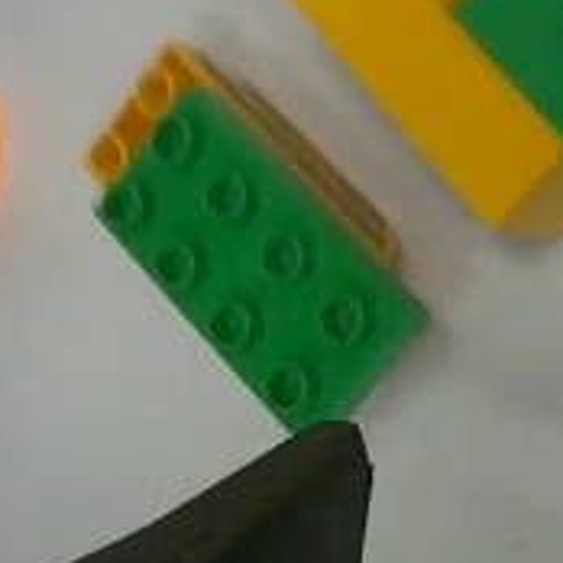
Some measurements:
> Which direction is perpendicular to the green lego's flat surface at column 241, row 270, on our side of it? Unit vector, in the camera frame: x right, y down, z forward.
x=-0.53, y=-0.07, z=-0.84
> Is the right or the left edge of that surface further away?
left
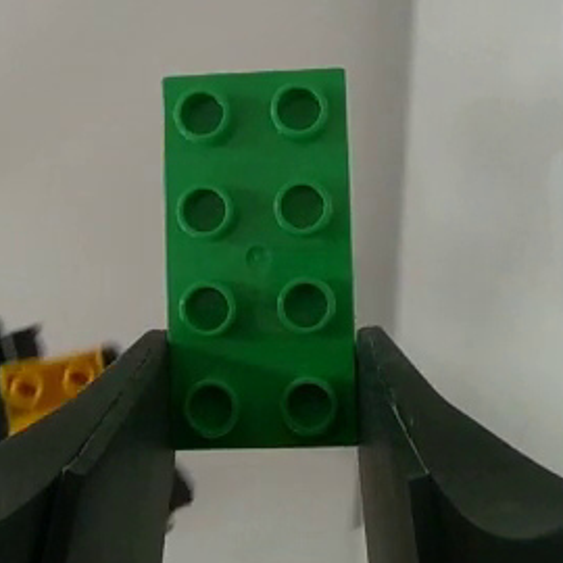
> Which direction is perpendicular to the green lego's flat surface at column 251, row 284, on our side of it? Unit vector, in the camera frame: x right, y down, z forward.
x=-0.11, y=0.13, z=-0.99
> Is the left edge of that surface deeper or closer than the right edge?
deeper
